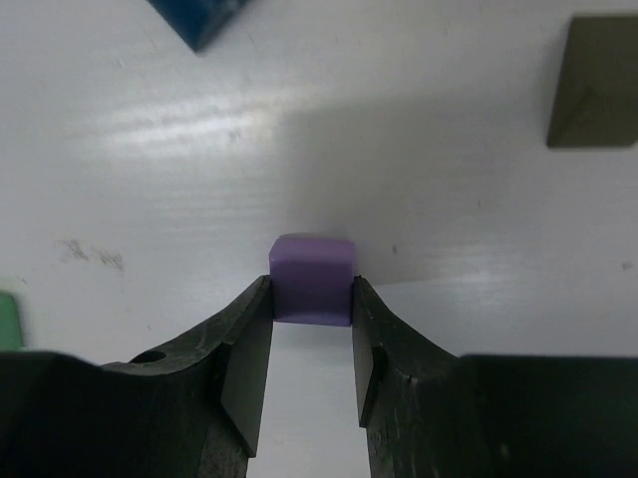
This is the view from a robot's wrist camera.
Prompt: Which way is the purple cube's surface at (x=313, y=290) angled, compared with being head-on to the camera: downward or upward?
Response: downward

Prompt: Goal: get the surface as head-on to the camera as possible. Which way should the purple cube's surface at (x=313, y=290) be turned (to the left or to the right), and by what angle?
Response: turn it 6 deg to the right

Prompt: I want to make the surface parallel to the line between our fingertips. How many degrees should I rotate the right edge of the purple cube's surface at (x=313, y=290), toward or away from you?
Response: turn it 3 deg away from me

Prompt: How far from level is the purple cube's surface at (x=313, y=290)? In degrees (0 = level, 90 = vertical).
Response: 1 deg

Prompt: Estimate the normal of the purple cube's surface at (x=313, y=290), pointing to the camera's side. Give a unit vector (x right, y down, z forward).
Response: [-0.07, 0.38, -0.92]

